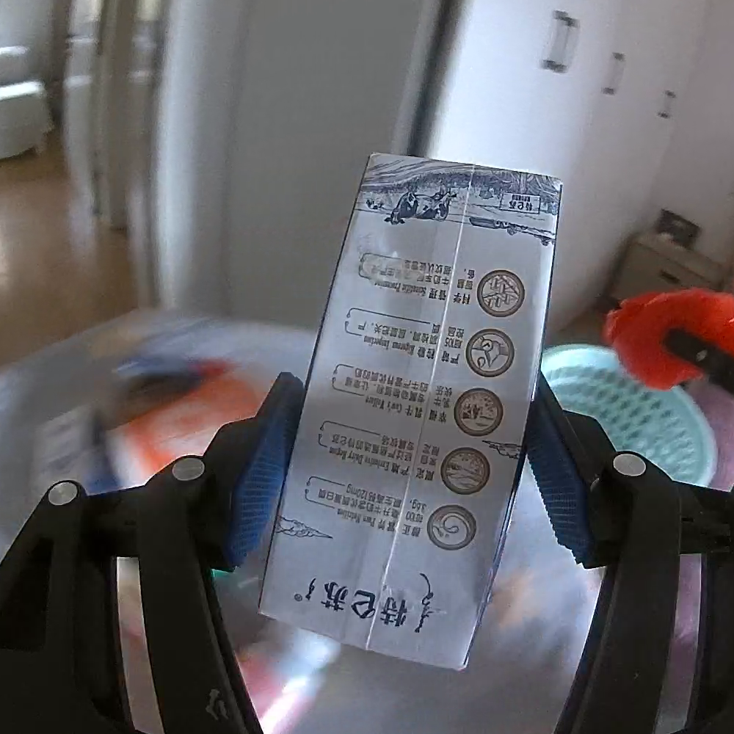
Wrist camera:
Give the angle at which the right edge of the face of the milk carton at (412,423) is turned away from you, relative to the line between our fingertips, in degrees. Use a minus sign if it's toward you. -8
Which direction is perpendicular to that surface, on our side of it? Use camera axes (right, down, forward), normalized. [-0.22, -0.21, -0.95]
